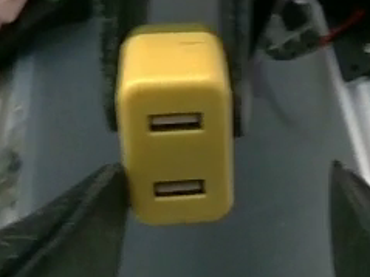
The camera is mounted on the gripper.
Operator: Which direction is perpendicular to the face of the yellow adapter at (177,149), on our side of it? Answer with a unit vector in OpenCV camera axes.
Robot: [0.01, 0.46, -0.89]
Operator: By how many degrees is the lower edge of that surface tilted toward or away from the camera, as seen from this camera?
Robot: Away from the camera by 28°.
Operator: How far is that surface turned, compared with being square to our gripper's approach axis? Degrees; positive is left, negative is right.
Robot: -7
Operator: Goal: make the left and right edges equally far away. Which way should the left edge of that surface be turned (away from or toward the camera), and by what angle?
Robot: 0°.
